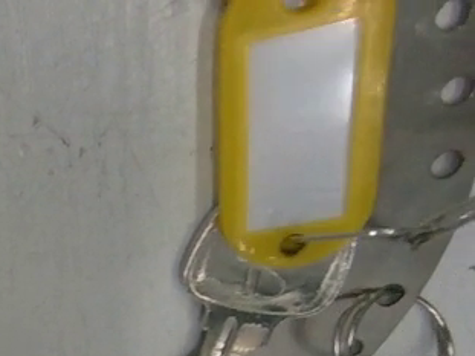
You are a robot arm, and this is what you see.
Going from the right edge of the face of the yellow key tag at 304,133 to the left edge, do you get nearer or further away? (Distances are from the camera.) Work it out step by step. Normal (right, down, forward): (0.32, 0.22, -0.92)
Result: nearer
